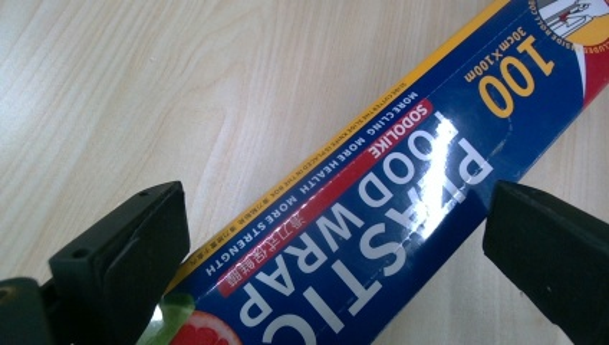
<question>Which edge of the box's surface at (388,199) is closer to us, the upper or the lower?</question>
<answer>lower</answer>
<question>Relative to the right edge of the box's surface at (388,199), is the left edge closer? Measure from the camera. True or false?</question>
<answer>true</answer>
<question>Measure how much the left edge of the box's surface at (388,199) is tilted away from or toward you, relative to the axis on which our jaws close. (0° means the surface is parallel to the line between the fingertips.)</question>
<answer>4° toward</answer>
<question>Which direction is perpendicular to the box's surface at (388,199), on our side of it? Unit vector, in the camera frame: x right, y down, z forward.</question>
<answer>[0.08, -0.24, -0.97]</answer>
